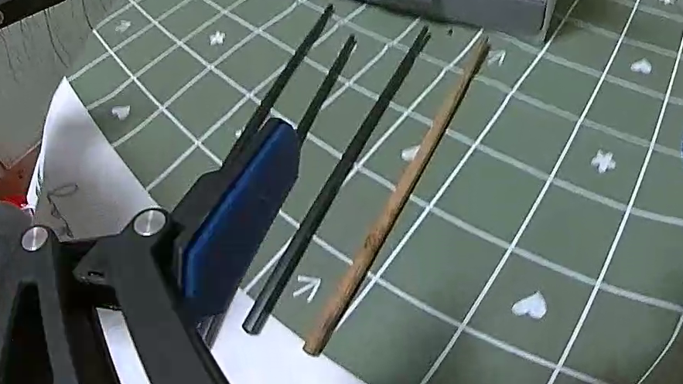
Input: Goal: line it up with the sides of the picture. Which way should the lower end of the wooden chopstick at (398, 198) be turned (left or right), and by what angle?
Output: turn it right by 30°
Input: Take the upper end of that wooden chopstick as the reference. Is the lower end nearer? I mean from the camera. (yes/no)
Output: yes
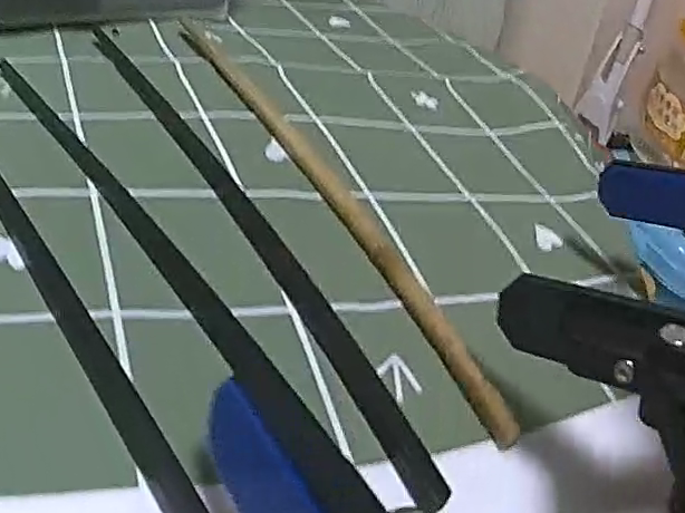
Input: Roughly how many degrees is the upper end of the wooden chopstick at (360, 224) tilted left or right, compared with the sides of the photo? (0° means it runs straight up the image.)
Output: left by 38°
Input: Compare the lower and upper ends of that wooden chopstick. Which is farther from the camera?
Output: upper
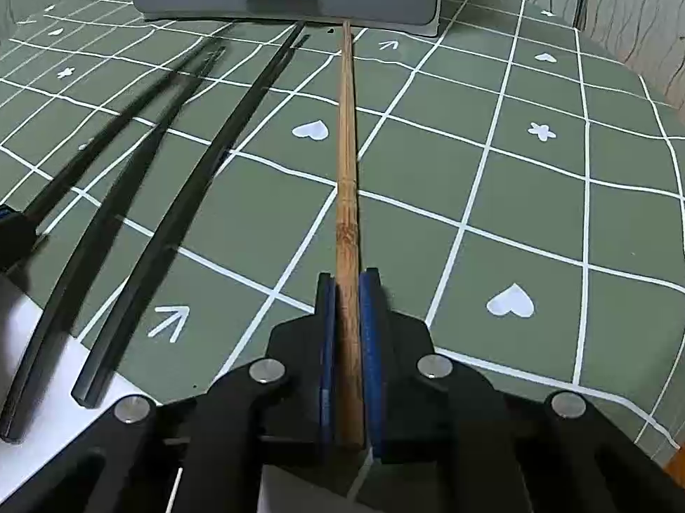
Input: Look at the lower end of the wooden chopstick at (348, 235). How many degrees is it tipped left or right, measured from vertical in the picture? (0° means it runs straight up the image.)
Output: 0°
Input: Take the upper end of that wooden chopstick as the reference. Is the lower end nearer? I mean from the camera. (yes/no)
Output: yes
